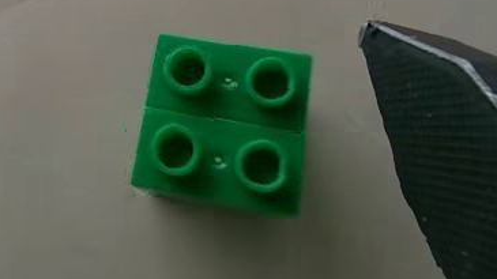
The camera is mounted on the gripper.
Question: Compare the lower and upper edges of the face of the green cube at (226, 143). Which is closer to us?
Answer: lower

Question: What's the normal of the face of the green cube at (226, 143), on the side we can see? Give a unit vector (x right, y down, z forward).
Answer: (0.01, -0.15, -0.99)

